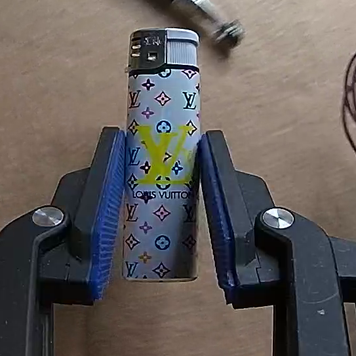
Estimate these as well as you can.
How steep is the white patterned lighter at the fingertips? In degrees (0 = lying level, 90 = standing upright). 1°.
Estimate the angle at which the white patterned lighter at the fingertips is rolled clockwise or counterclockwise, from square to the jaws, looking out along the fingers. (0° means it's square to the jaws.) 3° clockwise.
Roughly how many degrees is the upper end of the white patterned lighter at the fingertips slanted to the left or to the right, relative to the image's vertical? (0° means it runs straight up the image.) 3° to the right.
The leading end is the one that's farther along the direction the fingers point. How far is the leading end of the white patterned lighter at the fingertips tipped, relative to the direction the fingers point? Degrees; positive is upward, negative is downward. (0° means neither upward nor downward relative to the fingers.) 49
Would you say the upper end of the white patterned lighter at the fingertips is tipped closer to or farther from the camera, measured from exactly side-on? Farther from the camera.
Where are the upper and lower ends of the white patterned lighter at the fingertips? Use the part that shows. (168, 28) and (157, 282)
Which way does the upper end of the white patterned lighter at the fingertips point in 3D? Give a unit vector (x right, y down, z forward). (0.03, -1.00, 0.08)
